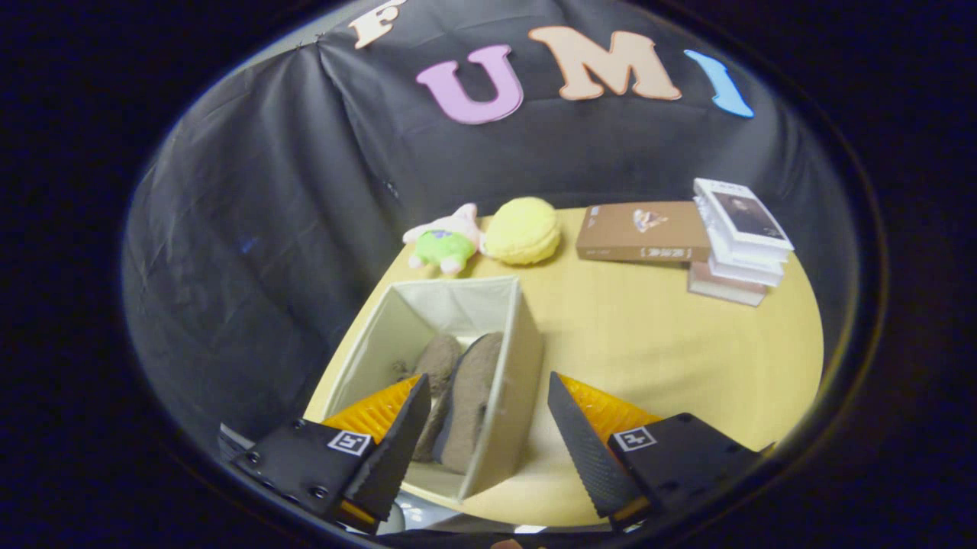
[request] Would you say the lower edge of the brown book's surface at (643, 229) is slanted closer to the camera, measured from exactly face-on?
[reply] yes
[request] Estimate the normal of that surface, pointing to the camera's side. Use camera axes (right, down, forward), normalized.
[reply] x=-0.45, y=-0.69, z=-0.56
